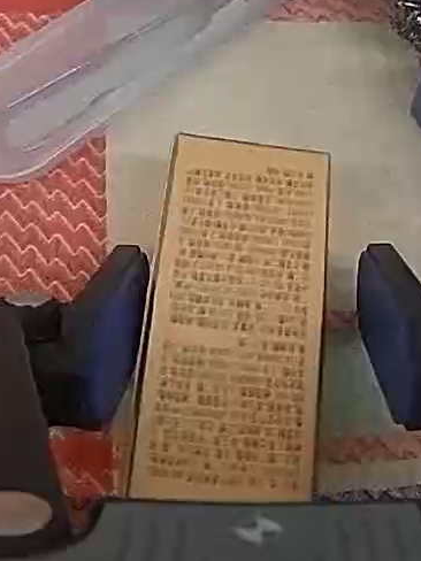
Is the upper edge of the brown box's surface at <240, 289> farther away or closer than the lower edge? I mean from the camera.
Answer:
Farther away
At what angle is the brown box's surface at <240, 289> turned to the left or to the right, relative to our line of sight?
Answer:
Right by 5°
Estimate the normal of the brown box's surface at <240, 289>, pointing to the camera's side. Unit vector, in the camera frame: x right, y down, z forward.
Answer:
(0.05, -0.40, -0.92)
